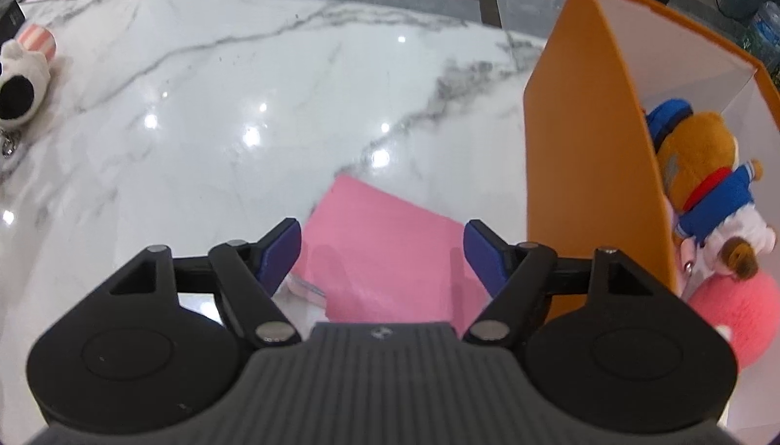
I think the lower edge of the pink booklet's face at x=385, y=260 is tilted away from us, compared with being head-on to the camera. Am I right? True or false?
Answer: False.
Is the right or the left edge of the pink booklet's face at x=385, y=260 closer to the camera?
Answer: The left edge.
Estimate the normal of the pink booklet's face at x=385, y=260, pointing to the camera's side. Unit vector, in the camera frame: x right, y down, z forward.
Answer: (0.14, -0.44, -0.89)
